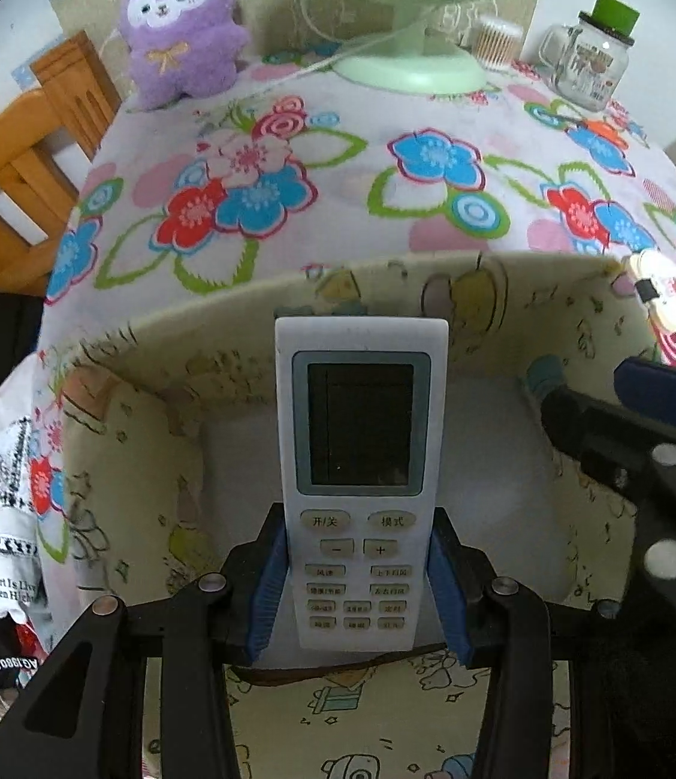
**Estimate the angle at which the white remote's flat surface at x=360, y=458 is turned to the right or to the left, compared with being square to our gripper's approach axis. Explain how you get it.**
Normal (right, down, forward): [-0.05, 0.17, -0.98]
Fingers: [0.03, -0.19, 0.98]
Result: Left by 1 deg

